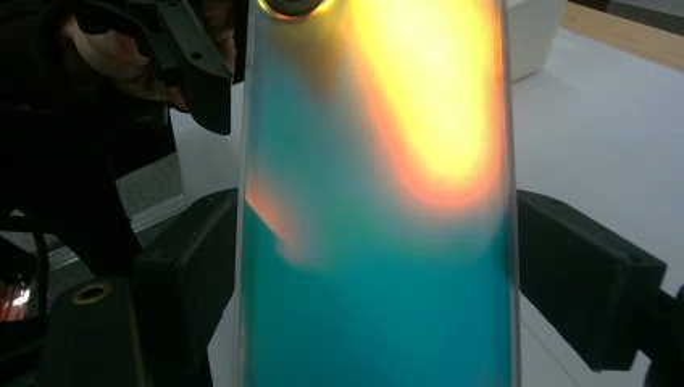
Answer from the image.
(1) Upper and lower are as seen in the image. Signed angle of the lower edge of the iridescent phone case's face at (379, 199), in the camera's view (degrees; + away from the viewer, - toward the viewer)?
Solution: -7
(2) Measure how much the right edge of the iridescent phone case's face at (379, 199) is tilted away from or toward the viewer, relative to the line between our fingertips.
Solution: toward by 2 deg
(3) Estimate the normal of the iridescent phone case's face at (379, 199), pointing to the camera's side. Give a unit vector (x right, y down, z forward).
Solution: [-0.02, -0.14, -0.99]
